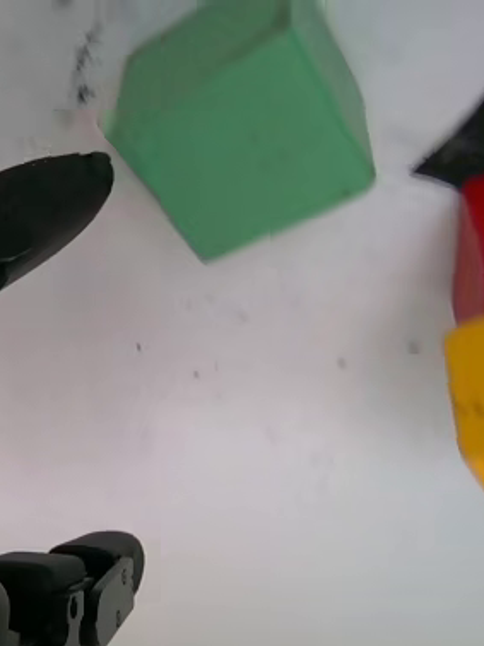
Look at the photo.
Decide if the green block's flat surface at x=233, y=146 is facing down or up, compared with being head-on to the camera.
Down
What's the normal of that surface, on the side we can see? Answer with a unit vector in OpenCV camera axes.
(-0.02, 0.70, -0.71)
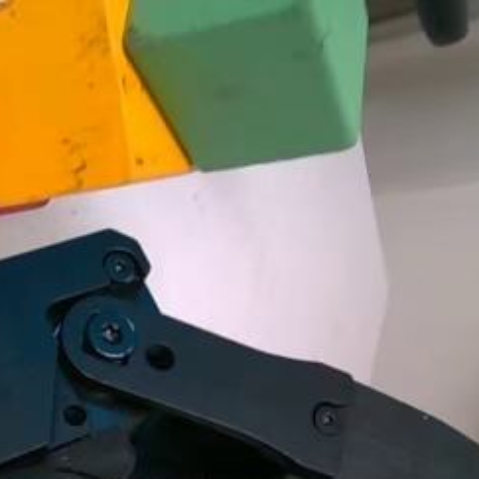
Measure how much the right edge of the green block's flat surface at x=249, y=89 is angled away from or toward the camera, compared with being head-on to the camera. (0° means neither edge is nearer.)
4 deg toward
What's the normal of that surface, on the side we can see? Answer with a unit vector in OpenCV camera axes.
(-0.06, 0.83, -0.56)
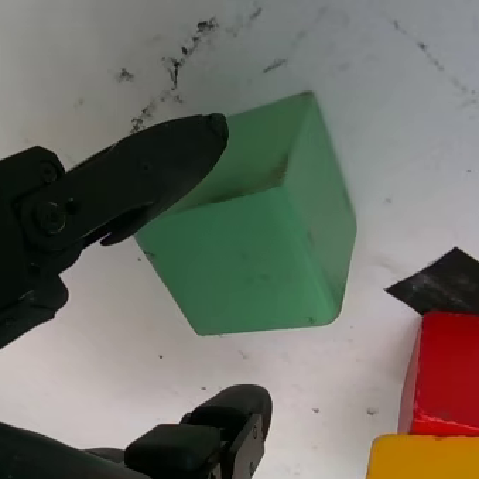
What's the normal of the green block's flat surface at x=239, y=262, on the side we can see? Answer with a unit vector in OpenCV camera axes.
(-0.25, 0.62, -0.74)
